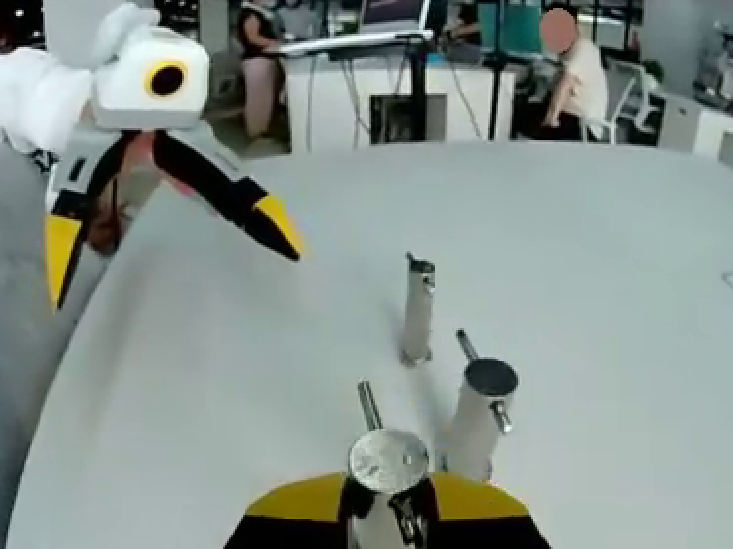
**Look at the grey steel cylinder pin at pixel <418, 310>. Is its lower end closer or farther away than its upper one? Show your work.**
Ends: lower <414, 366>; upper <422, 254>
Axis, upper to lower (right, down, forward): (0.02, 0.83, 0.56)
Result: Farther away.

